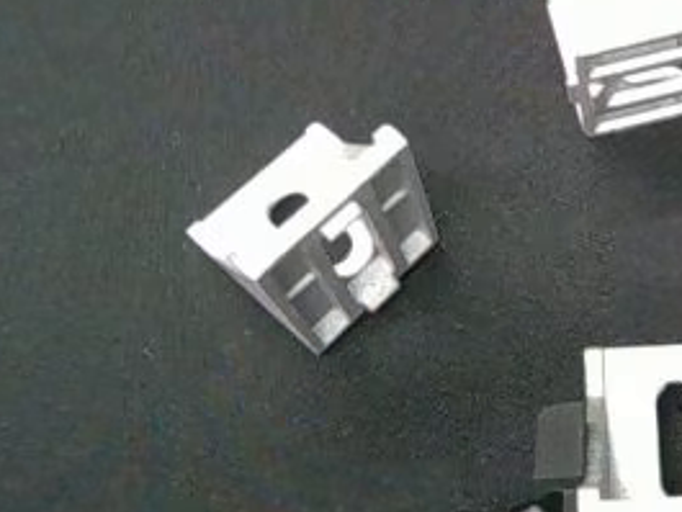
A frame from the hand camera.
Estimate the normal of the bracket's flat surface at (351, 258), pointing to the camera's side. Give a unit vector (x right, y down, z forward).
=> x=0.61, y=0.63, z=-0.48
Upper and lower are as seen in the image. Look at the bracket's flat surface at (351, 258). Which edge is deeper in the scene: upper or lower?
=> lower
